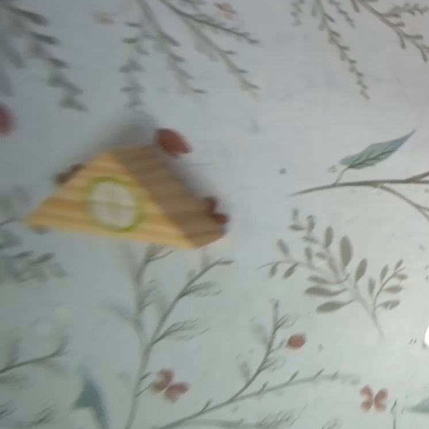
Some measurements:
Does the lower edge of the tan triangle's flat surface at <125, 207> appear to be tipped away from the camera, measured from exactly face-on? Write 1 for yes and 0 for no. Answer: 1
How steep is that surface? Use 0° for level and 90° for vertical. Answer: 1°
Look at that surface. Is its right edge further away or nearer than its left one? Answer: Nearer
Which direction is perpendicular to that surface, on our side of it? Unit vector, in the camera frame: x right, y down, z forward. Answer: x=-0.60, y=0.31, z=-0.73
